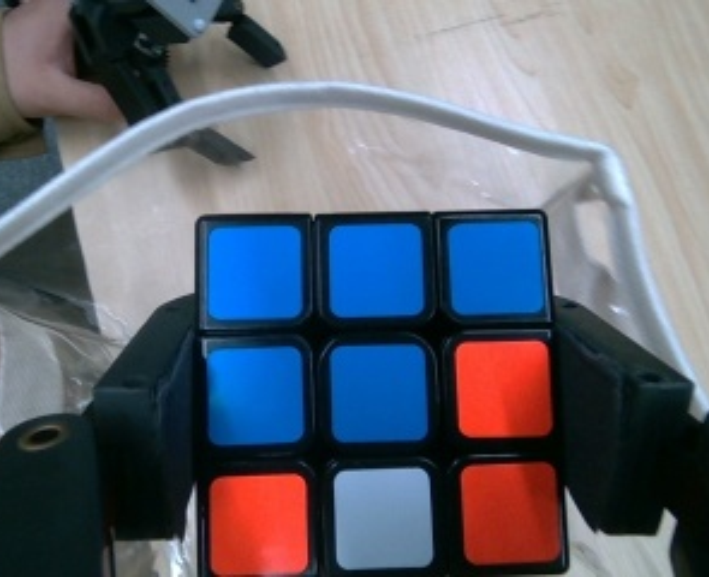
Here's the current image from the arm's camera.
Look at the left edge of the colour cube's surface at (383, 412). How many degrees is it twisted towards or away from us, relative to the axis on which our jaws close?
0 deg
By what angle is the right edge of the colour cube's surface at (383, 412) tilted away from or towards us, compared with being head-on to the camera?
Away from us by 8 deg
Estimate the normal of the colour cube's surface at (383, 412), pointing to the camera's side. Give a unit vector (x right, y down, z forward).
(0.08, -0.13, -0.99)
